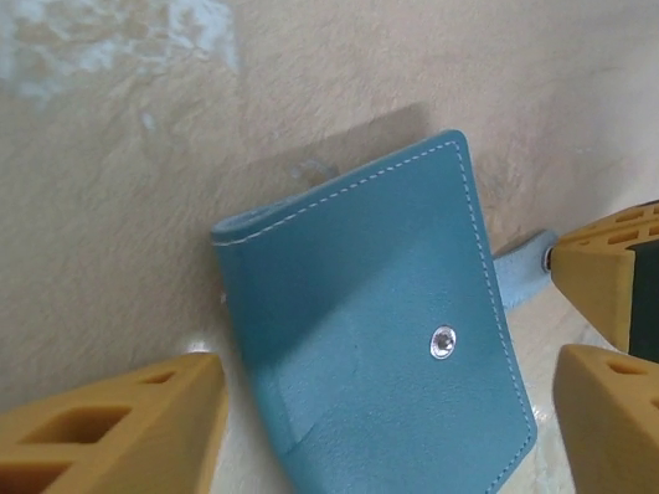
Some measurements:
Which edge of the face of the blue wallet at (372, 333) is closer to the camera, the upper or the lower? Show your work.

Normal (right, down, forward): [0.54, 0.15, -0.83]
Result: upper

